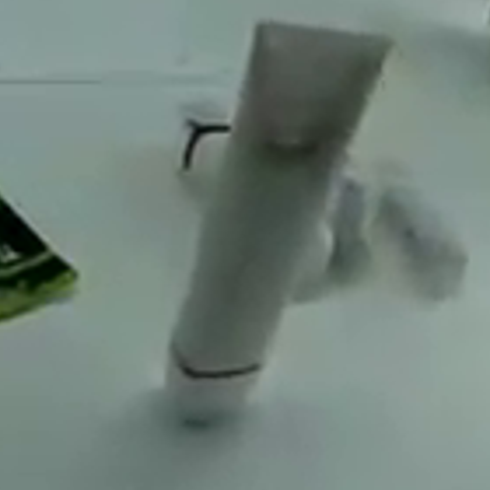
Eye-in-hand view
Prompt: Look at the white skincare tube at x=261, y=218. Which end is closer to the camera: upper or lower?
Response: upper

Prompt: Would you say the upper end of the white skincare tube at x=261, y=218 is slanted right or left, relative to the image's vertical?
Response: right

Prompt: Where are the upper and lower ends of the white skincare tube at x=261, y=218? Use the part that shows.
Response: x=339, y=19 and x=184, y=418

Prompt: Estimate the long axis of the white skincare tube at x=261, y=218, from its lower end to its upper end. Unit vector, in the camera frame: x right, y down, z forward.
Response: (0.31, -0.80, -0.51)

